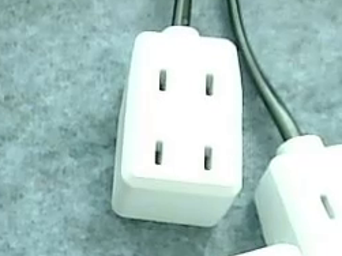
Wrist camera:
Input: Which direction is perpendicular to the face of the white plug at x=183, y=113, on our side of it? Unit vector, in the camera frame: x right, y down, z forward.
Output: [0.19, -0.55, -0.81]
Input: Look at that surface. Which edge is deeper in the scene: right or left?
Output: right
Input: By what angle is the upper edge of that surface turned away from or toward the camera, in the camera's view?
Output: 36 degrees away
